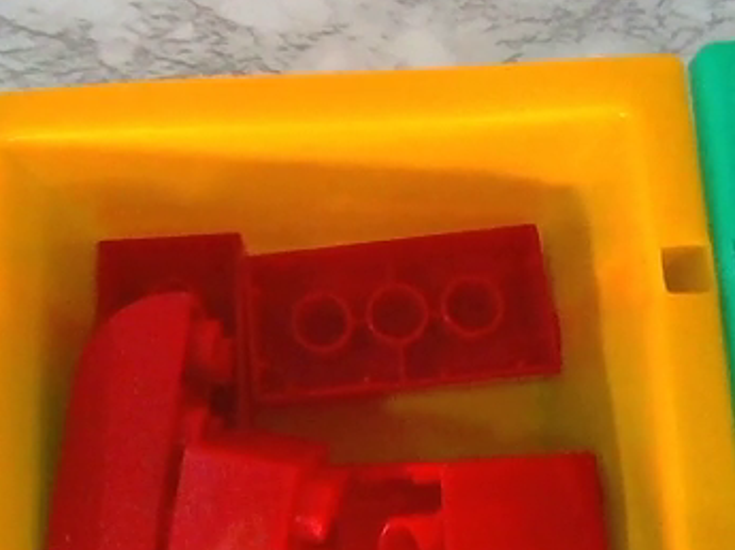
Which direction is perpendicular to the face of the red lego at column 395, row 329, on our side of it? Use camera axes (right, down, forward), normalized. x=-0.02, y=-0.08, z=-1.00
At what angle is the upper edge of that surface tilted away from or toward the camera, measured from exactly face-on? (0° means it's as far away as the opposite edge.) 1° away from the camera.
